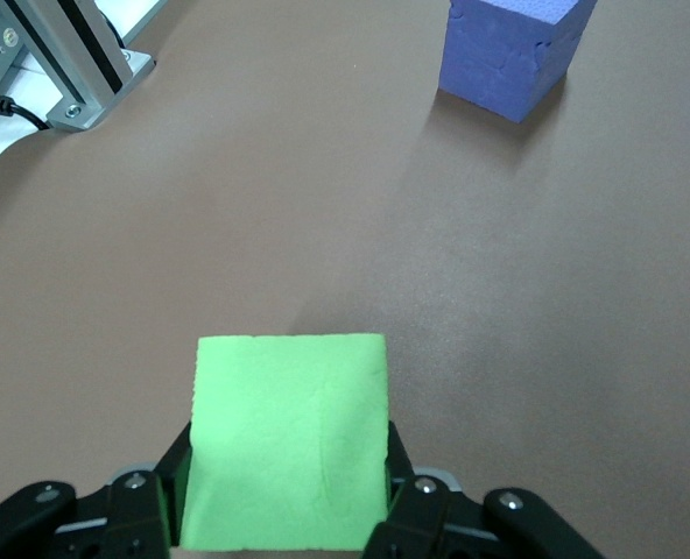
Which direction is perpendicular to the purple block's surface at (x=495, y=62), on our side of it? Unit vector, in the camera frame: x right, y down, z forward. (-0.63, 0.70, -0.34)
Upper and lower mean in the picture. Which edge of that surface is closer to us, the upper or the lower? upper
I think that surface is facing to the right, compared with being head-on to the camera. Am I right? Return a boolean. false
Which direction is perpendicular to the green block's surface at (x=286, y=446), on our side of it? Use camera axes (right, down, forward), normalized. (-0.01, -0.42, -0.91)
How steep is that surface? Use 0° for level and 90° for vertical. 5 degrees
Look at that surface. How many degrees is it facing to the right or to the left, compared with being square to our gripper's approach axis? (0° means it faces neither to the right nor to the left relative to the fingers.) left by 3 degrees
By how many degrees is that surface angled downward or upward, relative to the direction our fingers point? up by 29 degrees
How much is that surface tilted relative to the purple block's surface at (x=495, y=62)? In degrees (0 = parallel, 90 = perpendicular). 89 degrees
